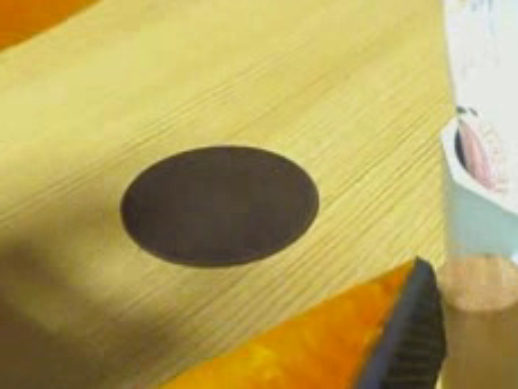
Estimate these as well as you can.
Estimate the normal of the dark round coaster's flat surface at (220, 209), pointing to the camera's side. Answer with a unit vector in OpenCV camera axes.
[-0.17, -0.74, -0.65]
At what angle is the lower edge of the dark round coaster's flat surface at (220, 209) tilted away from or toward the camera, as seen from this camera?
Toward by 47 deg.
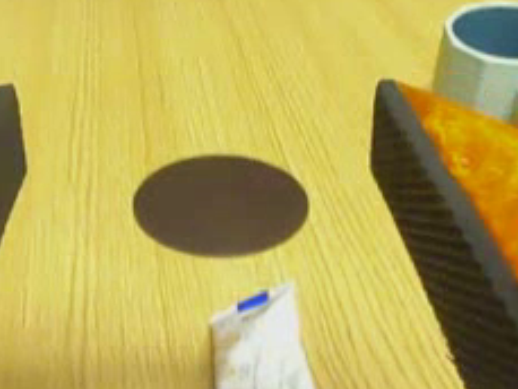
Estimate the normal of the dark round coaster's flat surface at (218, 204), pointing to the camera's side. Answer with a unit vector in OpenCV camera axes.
[0.00, -0.70, -0.72]
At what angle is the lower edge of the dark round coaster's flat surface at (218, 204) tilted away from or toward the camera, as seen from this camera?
Toward by 43 deg.
